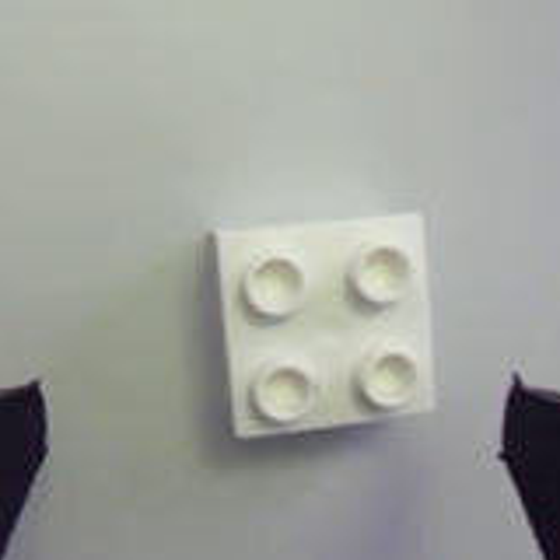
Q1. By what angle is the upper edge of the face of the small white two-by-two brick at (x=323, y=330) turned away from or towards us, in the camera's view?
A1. 5° towards

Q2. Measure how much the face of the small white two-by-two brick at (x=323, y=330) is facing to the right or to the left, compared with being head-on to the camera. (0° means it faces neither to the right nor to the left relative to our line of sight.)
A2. 5° right

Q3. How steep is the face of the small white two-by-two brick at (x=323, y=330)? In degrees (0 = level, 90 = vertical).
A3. 8°

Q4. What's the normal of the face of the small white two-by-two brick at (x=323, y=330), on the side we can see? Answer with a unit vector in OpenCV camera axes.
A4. (0.02, 0.03, -1.00)

